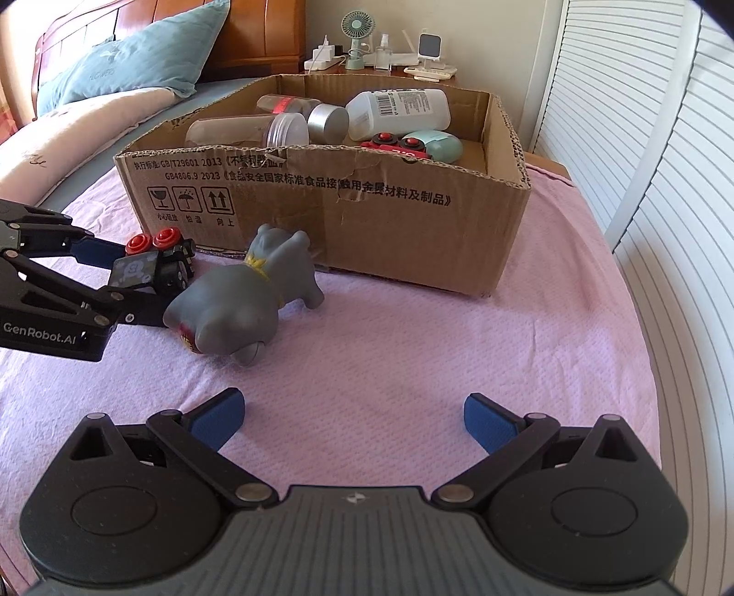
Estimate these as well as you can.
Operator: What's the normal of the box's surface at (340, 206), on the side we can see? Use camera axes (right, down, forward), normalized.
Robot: x=-0.24, y=0.71, z=-0.67
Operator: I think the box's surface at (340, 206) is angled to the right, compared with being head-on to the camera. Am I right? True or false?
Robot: false
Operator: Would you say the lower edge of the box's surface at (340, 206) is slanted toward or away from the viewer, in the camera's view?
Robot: away
